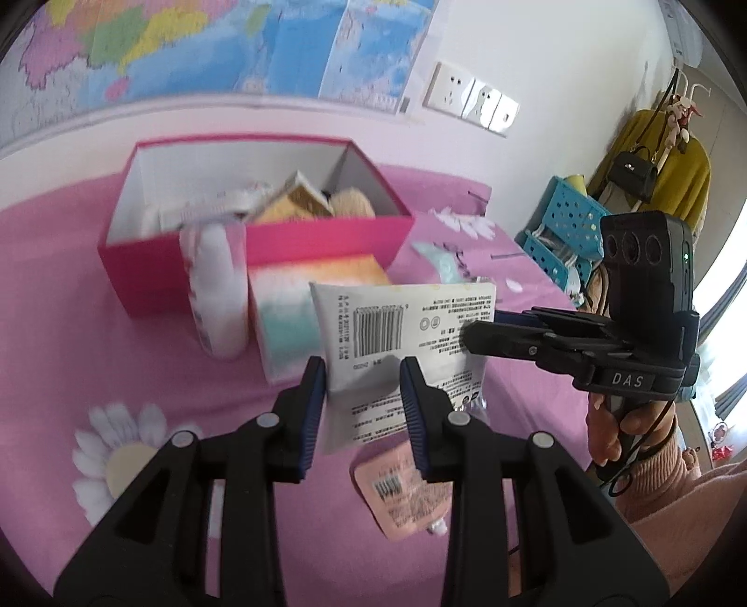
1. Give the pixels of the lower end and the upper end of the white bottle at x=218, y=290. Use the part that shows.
x=230, y=359 and x=212, y=220
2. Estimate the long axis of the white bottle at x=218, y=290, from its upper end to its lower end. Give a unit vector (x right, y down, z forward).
[-0.22, 0.77, 0.60]
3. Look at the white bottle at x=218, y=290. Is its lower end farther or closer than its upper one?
Farther
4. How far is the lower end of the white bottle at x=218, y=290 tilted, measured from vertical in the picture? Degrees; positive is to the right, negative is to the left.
7
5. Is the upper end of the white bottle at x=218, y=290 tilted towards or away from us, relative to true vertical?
Away
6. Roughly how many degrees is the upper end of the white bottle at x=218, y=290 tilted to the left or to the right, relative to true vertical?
0°
